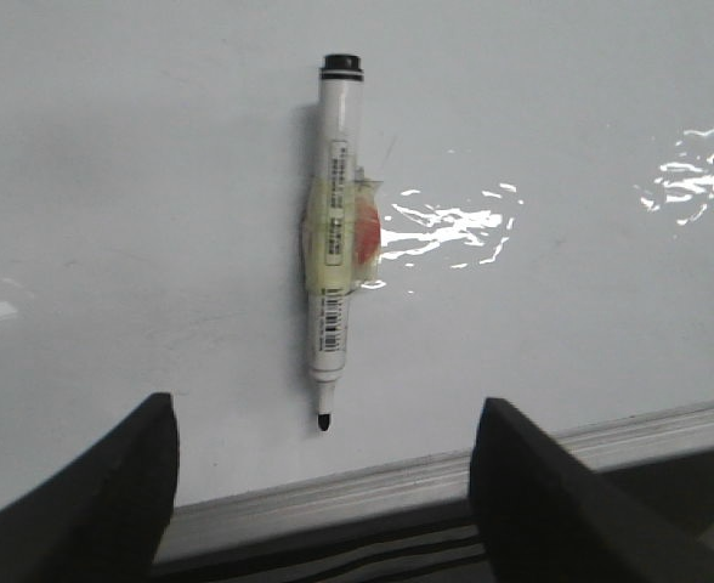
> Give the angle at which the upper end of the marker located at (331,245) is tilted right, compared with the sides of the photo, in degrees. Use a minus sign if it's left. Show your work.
Ends: upper (342,54); lower (321,430)
Result: 3
